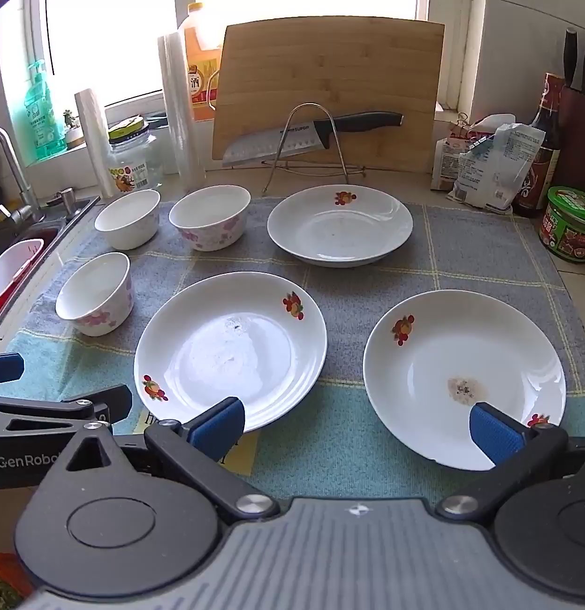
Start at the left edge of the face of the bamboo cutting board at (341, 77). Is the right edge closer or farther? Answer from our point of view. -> Closer
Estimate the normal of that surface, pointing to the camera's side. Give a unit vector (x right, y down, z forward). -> x=-0.31, y=0.41, z=-0.86
